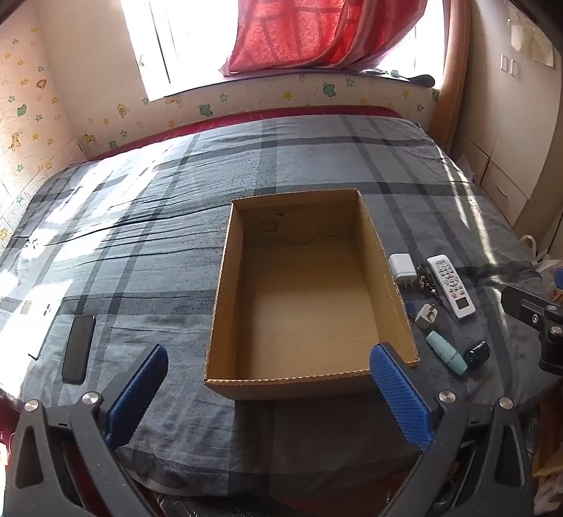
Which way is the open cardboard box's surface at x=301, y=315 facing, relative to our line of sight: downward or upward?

Up.

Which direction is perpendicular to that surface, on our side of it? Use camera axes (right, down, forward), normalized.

[-0.11, -0.62, -0.78]

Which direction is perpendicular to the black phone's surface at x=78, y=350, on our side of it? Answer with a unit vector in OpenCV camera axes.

[-0.04, -0.66, -0.75]

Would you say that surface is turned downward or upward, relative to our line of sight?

Up.

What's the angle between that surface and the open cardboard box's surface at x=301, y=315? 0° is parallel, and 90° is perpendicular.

5 degrees.

